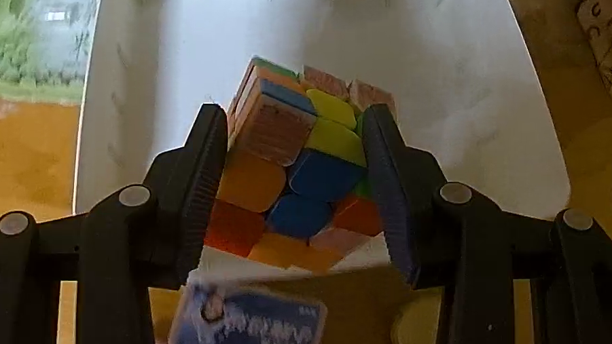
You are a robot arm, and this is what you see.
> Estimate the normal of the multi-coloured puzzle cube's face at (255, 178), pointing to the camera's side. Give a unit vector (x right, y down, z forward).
[0.02, 0.54, -0.84]
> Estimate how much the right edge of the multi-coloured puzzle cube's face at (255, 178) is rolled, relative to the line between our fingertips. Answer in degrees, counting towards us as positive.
1
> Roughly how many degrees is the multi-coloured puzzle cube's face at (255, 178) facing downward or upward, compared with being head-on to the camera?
33 deg downward
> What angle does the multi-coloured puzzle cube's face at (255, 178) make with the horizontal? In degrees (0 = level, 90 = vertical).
47 deg
